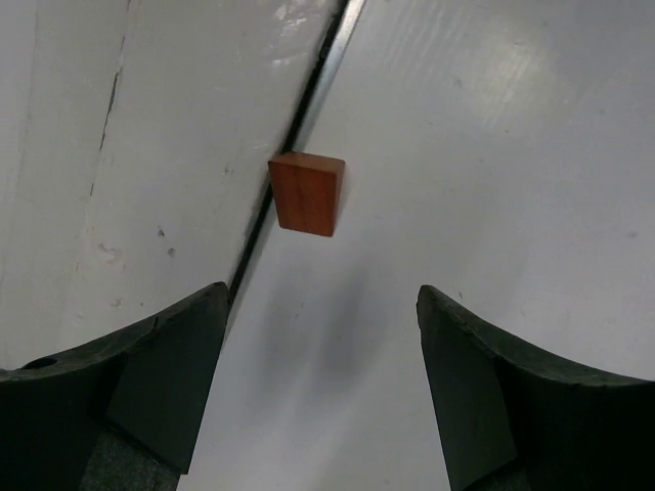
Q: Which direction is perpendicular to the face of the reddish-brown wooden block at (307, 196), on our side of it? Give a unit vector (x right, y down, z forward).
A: x=-0.20, y=0.88, z=-0.44
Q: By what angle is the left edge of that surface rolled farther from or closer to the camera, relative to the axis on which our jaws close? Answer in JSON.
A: {"direction": "farther", "degrees": 11}
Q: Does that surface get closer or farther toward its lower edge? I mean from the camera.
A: Farther
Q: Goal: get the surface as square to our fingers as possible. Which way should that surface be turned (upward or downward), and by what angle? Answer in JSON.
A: {"turn": "up", "degrees": 13}
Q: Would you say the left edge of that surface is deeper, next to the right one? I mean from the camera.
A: Yep
